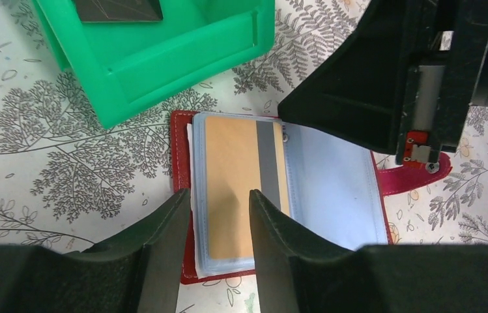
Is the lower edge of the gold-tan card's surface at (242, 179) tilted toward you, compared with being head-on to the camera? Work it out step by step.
Normal (right, down, forward): x=0.42, y=-0.24, z=-0.88
Result: Yes.
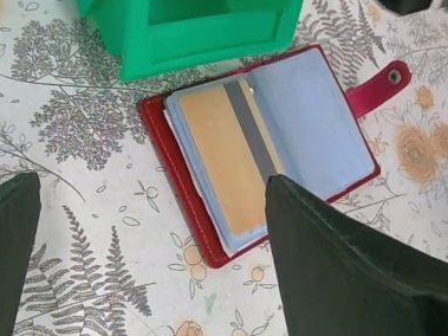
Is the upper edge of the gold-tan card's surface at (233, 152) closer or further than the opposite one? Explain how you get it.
Normal (right, down, forward): x=0.55, y=-0.24, z=-0.80
Result: Further.
